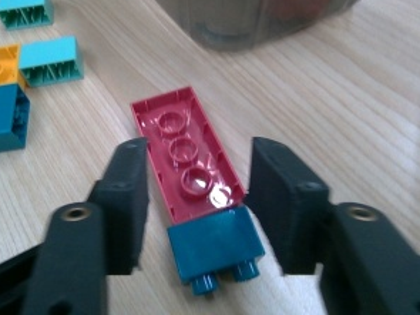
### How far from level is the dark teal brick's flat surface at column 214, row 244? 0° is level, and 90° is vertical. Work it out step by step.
Normal (right, down, forward): x=0.01, y=-0.48, z=-0.88
Up: x=0.05, y=-0.49, z=-0.87
Result: 3 deg.

